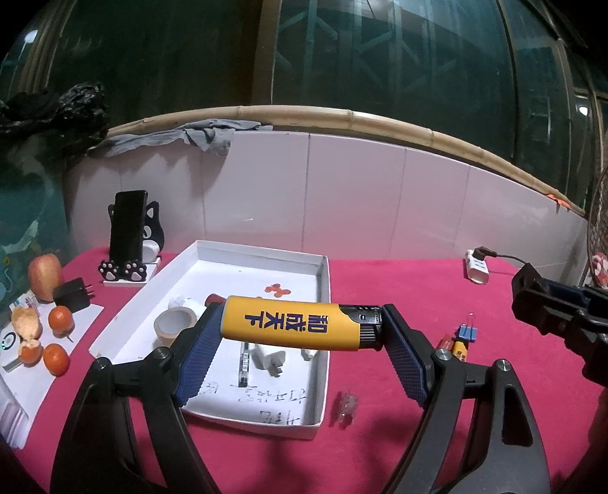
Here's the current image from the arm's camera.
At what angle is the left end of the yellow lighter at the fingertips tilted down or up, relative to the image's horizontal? Up by 6 degrees
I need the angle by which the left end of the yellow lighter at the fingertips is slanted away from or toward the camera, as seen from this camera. Away from the camera by 2 degrees
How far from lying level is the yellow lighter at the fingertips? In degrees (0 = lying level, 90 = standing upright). 1 degree
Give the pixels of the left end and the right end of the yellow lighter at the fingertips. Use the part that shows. x=222, y=314 and x=382, y=331
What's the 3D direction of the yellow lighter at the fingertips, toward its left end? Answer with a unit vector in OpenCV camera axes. x=-0.99, y=-0.09, z=0.06
